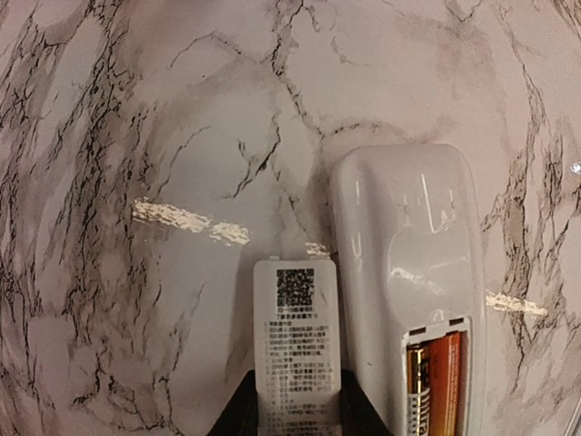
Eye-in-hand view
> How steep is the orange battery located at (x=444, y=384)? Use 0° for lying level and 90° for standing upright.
0 degrees
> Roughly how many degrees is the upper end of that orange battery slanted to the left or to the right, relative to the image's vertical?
2 degrees right
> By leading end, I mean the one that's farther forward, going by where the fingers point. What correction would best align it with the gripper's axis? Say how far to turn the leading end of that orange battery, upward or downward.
turn it 62 degrees down
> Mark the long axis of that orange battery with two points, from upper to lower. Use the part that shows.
(x=445, y=333) and (x=441, y=435)
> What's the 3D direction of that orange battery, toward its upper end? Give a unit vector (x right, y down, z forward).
x=-0.10, y=-0.99, z=0.09
